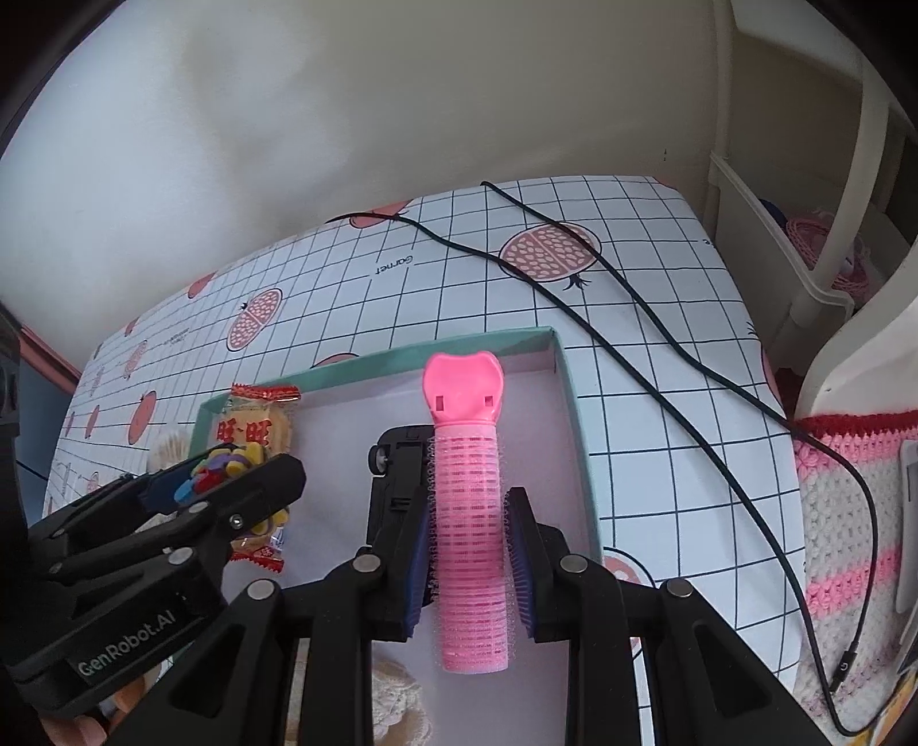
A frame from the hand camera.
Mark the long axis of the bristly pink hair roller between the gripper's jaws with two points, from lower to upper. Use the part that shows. (474, 673) and (463, 352)
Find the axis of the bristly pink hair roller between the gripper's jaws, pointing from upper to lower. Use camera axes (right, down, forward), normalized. [0.03, 0.95, -0.30]
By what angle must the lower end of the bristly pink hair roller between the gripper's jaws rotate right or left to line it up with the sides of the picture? turn it 2 deg left
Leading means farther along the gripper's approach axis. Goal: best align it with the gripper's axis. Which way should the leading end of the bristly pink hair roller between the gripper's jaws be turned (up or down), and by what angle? turn it 63 deg down
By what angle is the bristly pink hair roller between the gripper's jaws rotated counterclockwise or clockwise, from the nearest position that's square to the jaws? 2 deg counterclockwise
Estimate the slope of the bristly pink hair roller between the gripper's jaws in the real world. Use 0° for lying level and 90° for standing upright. 15 deg
